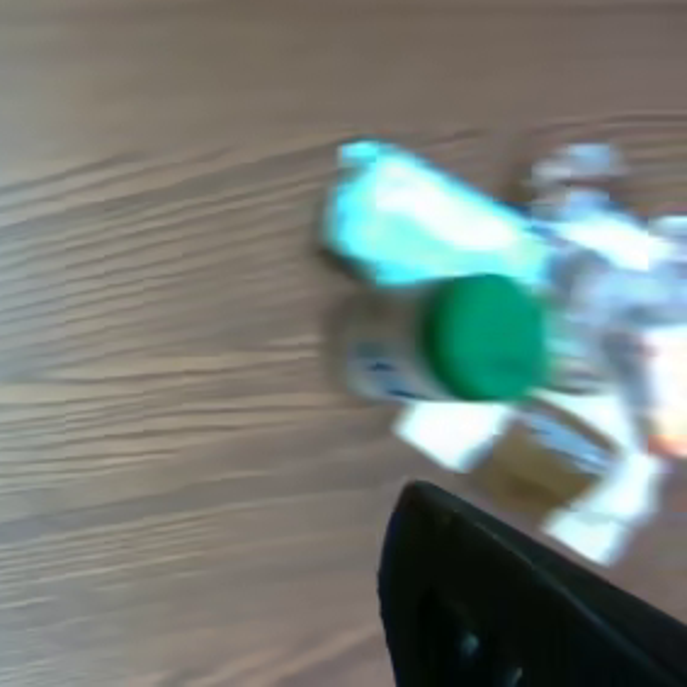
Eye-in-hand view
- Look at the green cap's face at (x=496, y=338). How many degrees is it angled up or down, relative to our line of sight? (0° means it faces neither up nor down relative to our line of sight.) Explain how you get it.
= Normal (right, down, forward): [0.66, -0.03, -0.75]
Result: up by 4 degrees
